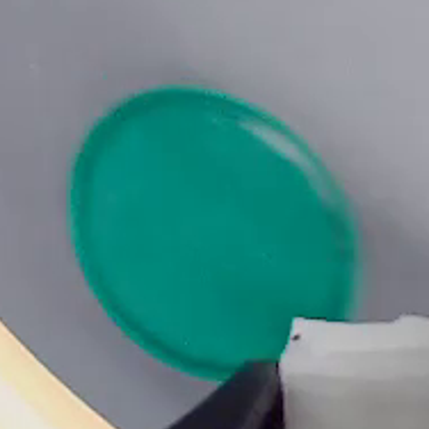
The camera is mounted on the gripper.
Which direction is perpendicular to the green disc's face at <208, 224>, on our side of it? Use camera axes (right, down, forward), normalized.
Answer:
[-0.35, 0.21, -0.91]
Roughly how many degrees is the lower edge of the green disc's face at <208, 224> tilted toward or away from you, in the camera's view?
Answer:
14° away
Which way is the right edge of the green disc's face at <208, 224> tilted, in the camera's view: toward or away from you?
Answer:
toward
